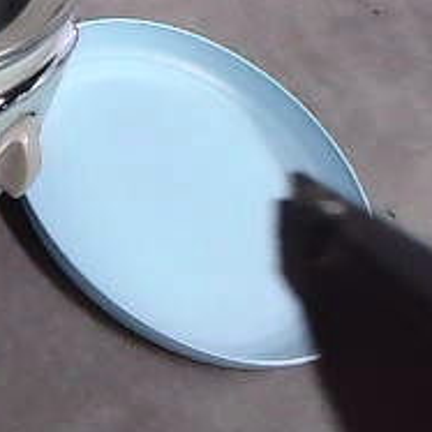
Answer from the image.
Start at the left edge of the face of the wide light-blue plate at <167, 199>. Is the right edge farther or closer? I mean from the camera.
farther
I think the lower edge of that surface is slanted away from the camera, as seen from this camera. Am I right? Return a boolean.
false
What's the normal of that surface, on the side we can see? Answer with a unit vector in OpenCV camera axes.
[0.47, -0.56, -0.68]
